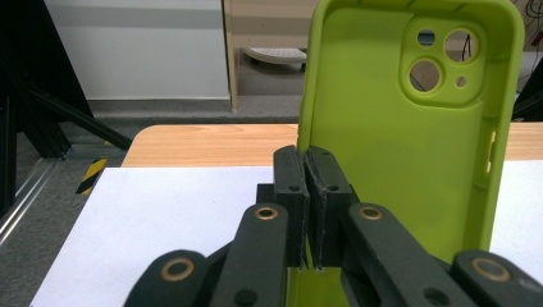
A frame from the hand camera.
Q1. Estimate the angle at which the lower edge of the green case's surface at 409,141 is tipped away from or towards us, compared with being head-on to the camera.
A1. 2° away from us

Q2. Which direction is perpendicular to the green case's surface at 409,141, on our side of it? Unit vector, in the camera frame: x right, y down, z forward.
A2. [-0.01, 0.07, -1.00]

